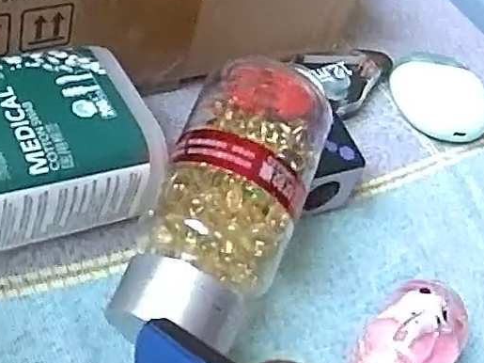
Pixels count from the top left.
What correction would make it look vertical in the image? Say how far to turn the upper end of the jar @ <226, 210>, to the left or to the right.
turn it to the left by 22°

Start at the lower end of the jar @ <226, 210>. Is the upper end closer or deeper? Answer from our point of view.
deeper

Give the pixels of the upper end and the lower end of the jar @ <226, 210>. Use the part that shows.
<282, 61> and <161, 355>

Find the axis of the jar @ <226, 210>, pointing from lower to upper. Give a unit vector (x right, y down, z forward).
x=0.34, y=-0.84, z=0.42

